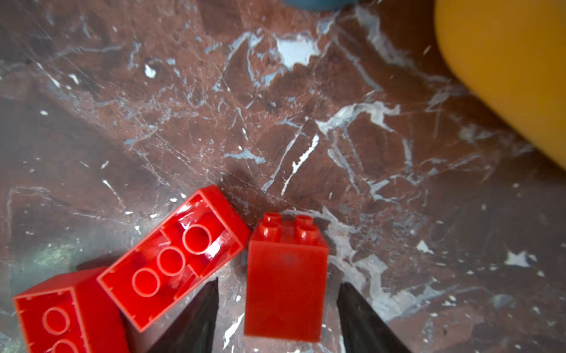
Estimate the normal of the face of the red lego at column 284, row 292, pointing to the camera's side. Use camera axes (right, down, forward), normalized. (0.00, 0.07, -1.00)
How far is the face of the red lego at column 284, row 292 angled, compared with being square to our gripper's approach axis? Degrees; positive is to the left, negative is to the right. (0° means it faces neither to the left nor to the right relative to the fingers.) 3
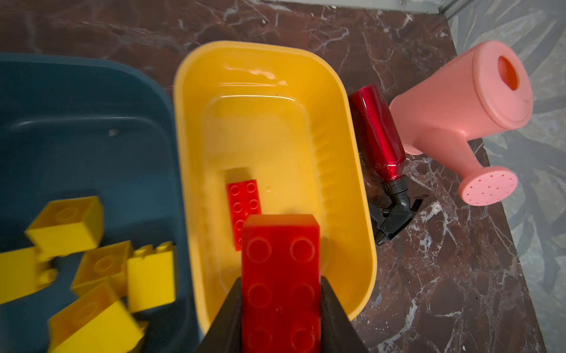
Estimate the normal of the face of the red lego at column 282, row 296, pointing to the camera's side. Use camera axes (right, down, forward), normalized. (0.04, -0.04, -1.00)
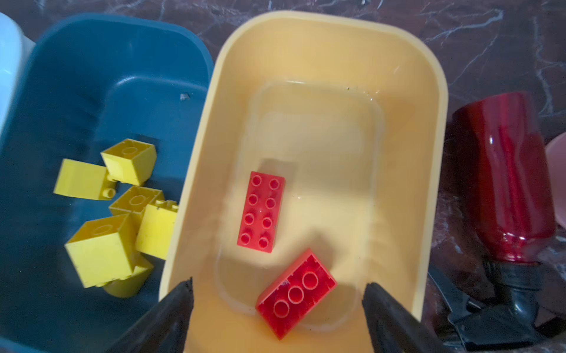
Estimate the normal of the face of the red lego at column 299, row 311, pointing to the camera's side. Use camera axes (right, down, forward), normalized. (-0.04, -0.20, -0.98)
